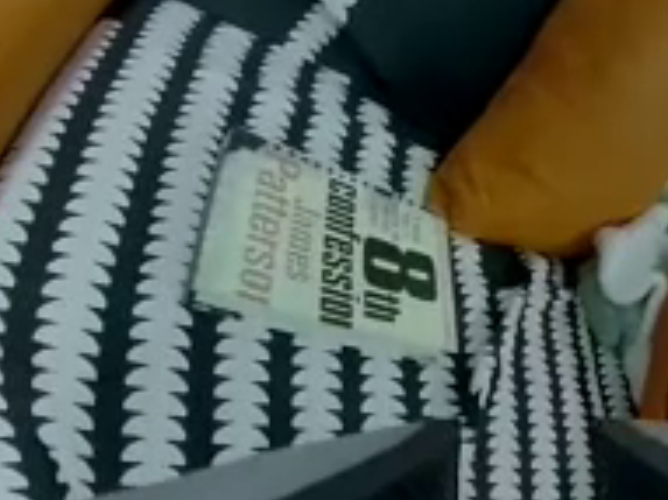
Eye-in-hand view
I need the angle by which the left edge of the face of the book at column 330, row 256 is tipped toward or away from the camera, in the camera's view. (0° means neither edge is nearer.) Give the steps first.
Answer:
Normal (right, down, forward): (0.48, -0.45, -0.75)
Result: 32 degrees toward the camera
